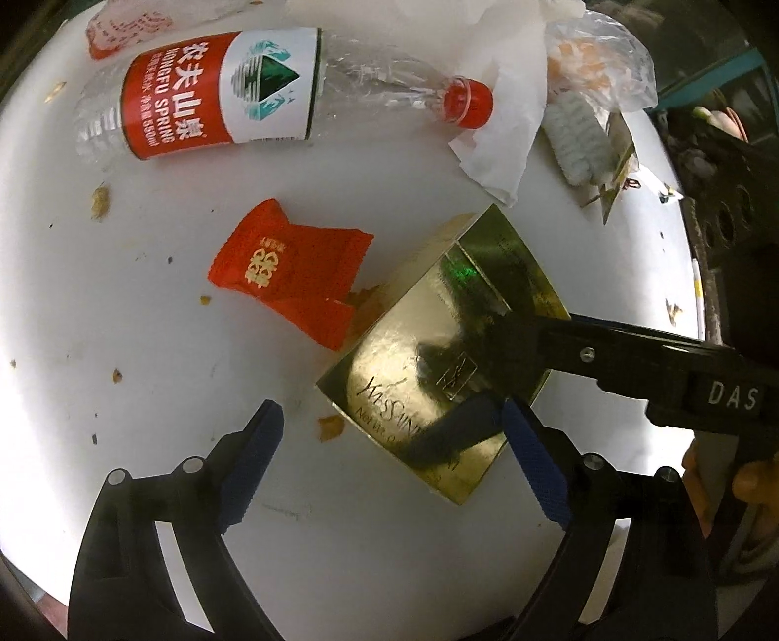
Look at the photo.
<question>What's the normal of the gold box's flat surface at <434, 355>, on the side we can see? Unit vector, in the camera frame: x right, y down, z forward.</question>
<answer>[0.30, -0.08, -0.95]</answer>
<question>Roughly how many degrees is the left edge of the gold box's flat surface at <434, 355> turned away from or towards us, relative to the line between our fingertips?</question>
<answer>17 deg towards</answer>
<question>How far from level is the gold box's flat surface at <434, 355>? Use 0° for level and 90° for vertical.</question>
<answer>2 deg</answer>
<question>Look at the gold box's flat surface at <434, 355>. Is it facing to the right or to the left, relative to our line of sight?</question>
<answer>right</answer>
